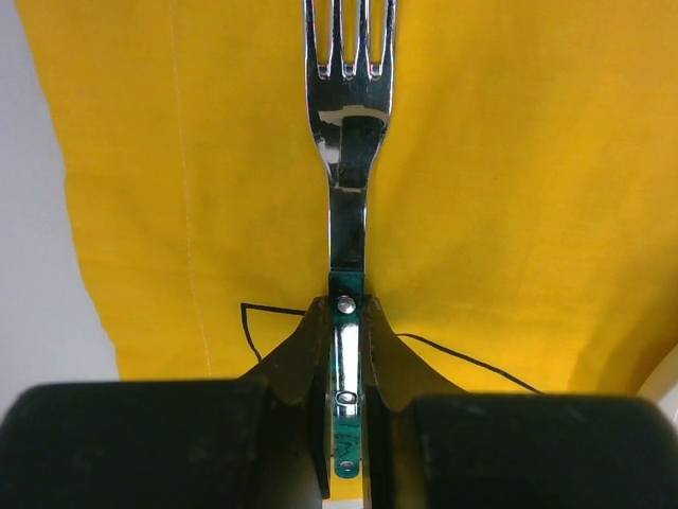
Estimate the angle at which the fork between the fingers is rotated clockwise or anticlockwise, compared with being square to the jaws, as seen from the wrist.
1° clockwise
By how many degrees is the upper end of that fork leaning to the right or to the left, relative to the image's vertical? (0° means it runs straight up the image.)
1° right
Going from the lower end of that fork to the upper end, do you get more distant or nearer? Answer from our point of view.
nearer
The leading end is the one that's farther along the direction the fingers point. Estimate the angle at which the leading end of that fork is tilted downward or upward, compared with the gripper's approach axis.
67° up
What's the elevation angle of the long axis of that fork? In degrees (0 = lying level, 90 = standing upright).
3°
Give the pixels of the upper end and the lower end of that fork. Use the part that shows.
351,0 and 344,477
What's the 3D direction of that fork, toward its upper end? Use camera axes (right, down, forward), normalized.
(0.00, -0.89, -0.45)
